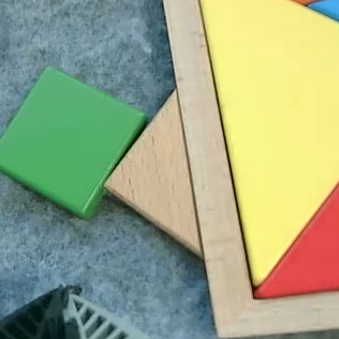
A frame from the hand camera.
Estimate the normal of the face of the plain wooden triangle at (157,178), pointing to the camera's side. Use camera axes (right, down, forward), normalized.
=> (-0.03, -0.28, -0.96)
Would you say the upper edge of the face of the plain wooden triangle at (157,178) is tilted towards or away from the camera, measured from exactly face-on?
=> Away from the camera
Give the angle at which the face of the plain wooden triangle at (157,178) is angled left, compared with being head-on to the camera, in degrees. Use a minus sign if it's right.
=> 3
